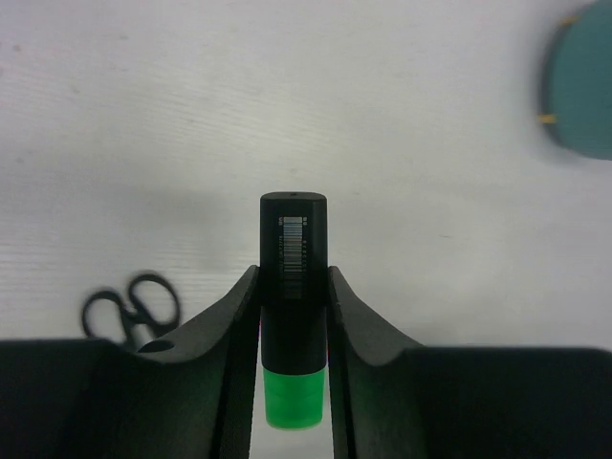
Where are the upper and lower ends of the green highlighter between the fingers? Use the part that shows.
x=291, y=192 and x=294, y=429
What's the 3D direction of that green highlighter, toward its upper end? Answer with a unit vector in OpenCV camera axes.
[0.00, -0.95, -0.31]
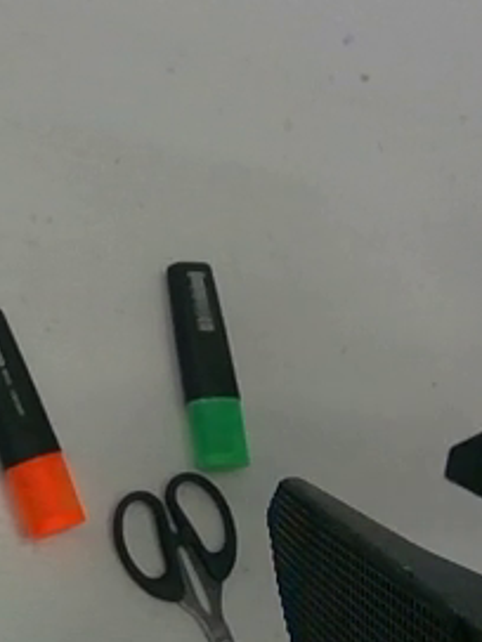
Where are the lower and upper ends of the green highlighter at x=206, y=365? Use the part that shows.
x=225, y=470 and x=187, y=260
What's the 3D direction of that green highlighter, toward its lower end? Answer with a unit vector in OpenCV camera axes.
[0.19, 0.91, -0.37]
